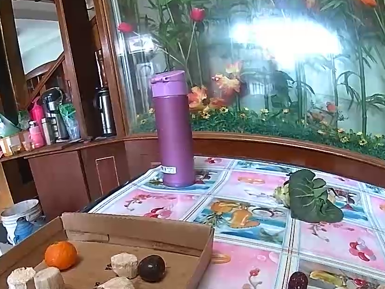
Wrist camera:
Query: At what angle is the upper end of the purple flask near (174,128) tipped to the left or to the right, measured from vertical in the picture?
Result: 6° left
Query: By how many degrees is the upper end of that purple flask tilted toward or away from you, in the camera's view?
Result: 5° toward
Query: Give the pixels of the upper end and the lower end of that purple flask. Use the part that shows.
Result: (166,71) and (179,187)
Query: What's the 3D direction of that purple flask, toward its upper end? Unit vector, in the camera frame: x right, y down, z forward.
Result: (-0.05, -0.99, -0.15)
